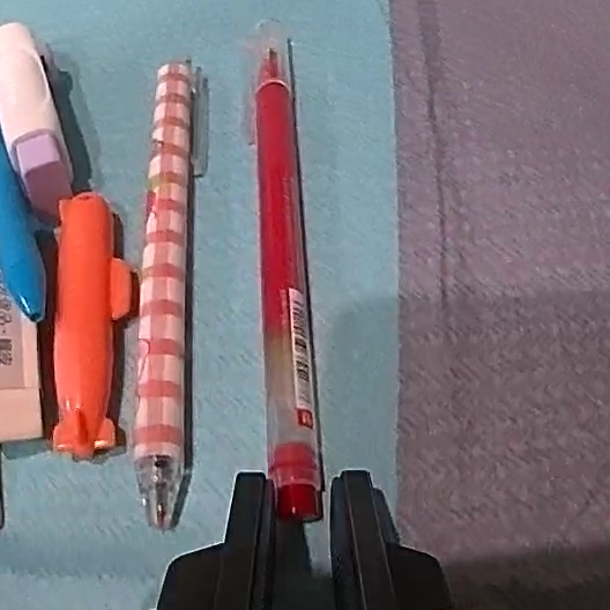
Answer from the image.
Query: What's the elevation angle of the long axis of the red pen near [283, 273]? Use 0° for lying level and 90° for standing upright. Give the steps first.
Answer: Ends: lower [299, 520]; upper [269, 26]
Axis, upper to lower (right, down, forward): x=0.06, y=0.85, z=-0.52
Up: x=-0.16, y=-0.52, z=-0.84
Result: 1 degree.
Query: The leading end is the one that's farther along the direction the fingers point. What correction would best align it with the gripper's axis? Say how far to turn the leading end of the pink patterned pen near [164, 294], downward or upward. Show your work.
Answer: Ends: upper [177, 61]; lower [161, 528]
Axis, lower to upper (right, down, forward): x=-0.08, y=-0.84, z=0.53
Fingers: x=-0.01, y=-0.25, z=0.97
Result: Turn it 43 degrees downward.
